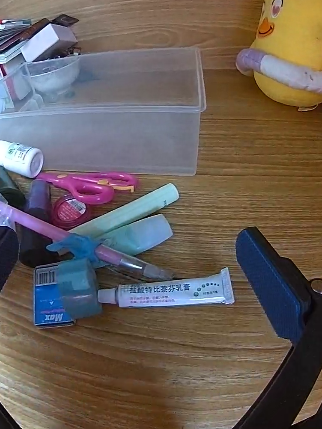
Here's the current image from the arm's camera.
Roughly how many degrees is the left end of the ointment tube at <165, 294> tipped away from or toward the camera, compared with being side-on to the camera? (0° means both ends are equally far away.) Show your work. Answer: Ends: left <97, 296>; right <233, 286>
Axis, right to left (right, down, forward): [-1.00, 0.06, -0.05]
Result: 3° toward
